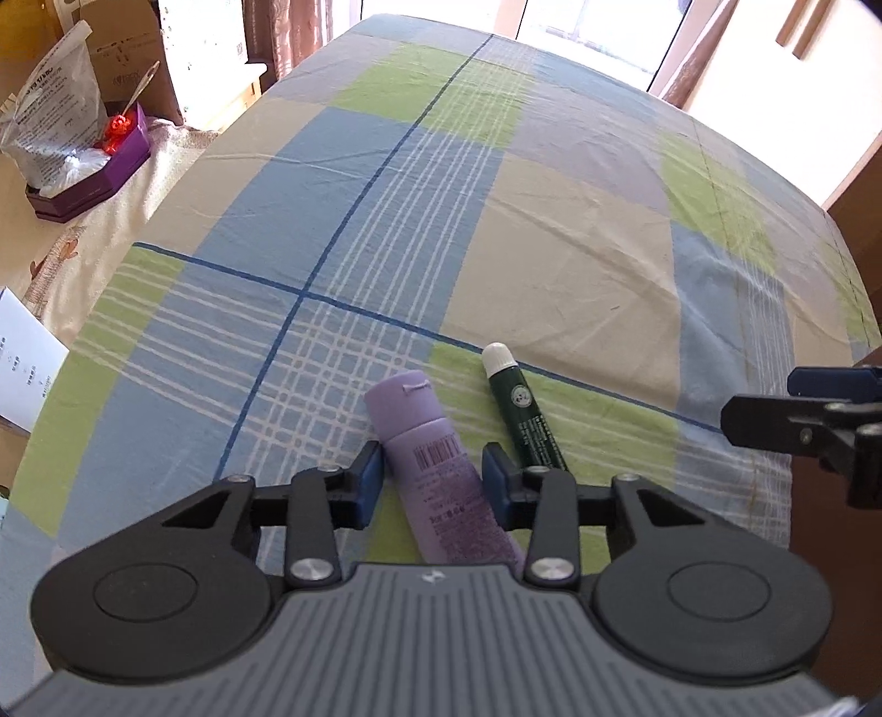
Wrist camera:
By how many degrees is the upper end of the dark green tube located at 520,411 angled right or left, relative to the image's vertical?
23° left.

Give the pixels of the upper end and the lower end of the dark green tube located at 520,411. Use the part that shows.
490,344 and 549,479

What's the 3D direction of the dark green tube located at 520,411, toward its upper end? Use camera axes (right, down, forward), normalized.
x=-0.36, y=-0.89, z=0.29

